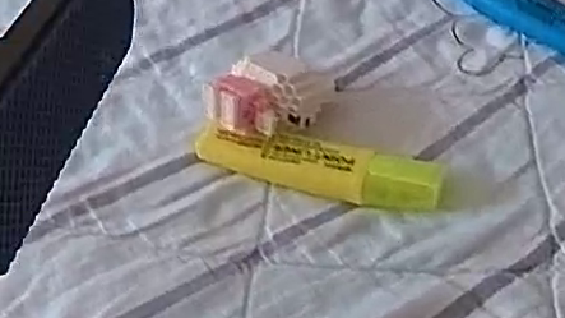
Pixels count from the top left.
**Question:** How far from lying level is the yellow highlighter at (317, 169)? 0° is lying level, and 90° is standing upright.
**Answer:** 2 degrees.

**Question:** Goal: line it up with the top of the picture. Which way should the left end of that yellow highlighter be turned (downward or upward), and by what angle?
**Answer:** Turn it downward by 11 degrees.

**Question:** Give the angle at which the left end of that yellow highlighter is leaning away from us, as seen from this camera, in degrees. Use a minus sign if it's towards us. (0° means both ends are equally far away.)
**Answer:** 20

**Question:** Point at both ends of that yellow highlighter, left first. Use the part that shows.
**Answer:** (194, 142) and (442, 188)

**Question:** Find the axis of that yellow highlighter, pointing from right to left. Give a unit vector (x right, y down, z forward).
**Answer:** [-0.91, -0.17, 0.37]

